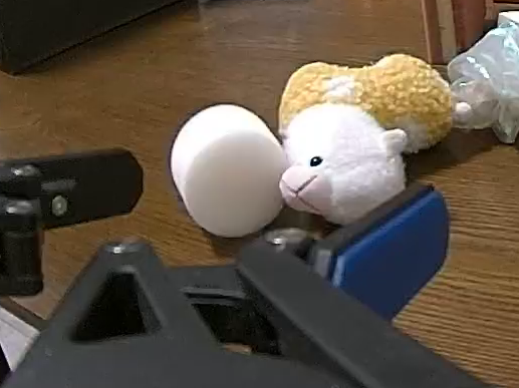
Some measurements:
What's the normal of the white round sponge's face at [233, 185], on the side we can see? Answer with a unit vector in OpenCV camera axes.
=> (0.24, 0.37, -0.90)
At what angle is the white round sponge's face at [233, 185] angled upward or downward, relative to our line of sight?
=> 22° down.
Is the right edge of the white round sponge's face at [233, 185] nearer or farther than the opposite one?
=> Farther.
